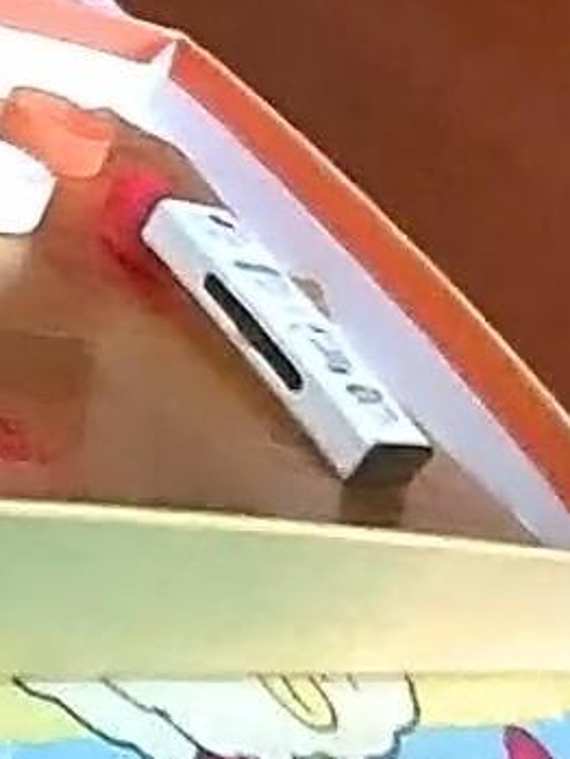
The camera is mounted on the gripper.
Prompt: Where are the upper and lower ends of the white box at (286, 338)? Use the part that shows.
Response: (162, 198) and (401, 484)

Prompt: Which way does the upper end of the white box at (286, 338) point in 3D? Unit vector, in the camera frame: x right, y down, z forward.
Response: (-0.57, -0.68, 0.46)

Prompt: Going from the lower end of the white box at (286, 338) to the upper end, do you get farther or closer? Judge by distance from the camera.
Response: farther

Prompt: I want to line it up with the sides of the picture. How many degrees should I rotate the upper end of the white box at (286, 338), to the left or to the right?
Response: turn it to the right by 40 degrees

